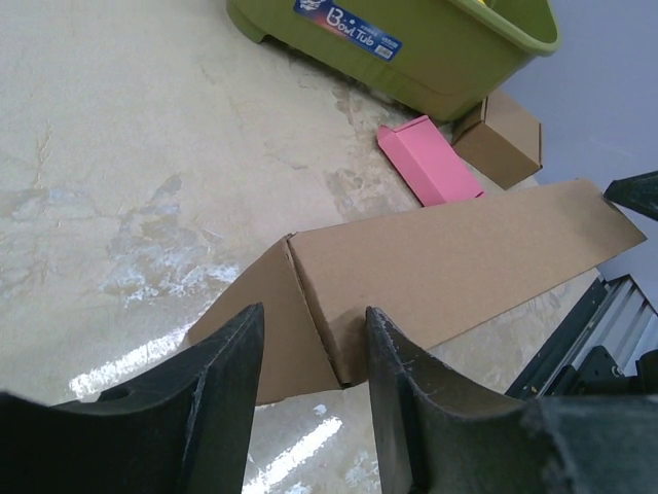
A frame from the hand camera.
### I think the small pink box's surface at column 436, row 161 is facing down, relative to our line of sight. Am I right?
no

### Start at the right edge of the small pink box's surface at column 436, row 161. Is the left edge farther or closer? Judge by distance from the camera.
closer

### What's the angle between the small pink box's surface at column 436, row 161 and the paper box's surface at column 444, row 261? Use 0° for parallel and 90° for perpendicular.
8°

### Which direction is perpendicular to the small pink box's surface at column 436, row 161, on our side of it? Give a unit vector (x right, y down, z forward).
(0.47, -0.40, -0.78)

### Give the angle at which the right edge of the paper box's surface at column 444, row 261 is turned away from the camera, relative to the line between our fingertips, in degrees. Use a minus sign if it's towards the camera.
23

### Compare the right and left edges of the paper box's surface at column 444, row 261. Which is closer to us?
the left edge

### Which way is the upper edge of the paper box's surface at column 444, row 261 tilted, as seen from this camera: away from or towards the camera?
away from the camera

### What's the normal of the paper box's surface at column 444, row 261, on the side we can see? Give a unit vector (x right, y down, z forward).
(0.39, -0.51, -0.76)

